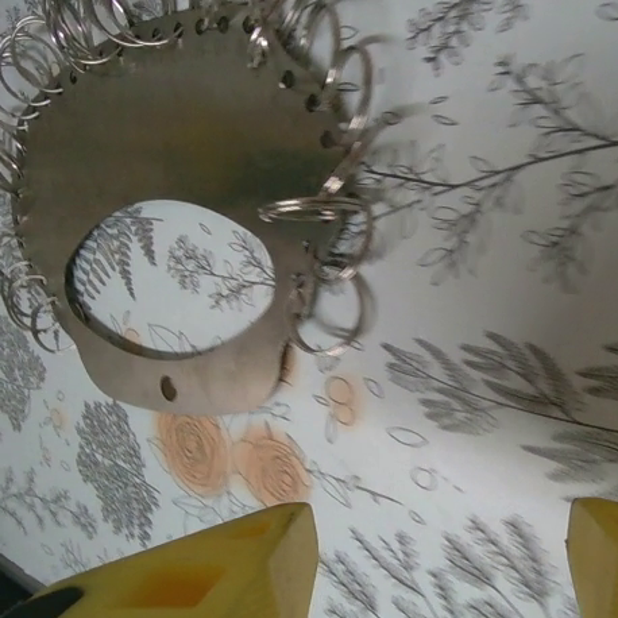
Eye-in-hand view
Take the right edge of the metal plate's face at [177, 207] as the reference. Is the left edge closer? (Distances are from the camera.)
nope
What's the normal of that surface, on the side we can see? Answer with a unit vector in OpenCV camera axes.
x=-0.69, y=0.18, z=-0.70
